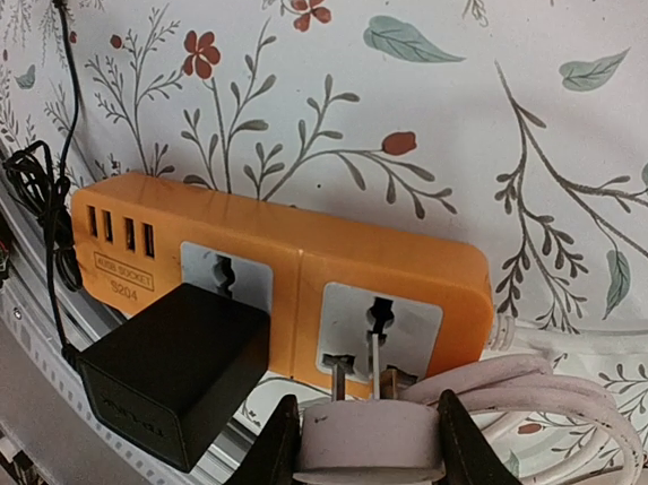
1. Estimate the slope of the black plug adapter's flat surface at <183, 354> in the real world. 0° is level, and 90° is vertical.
90°
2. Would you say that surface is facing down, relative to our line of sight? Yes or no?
No
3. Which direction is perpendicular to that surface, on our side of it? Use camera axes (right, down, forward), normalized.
(0.17, -0.91, -0.39)
